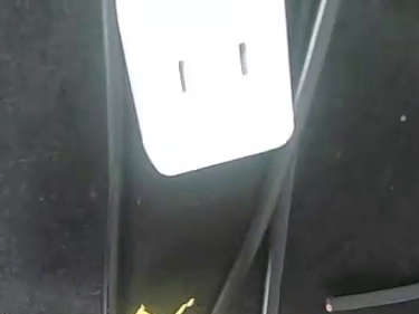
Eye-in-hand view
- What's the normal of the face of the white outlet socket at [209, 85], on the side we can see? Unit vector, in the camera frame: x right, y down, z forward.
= x=0.23, y=0.22, z=-0.95
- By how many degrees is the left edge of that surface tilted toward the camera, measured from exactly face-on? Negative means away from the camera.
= 13
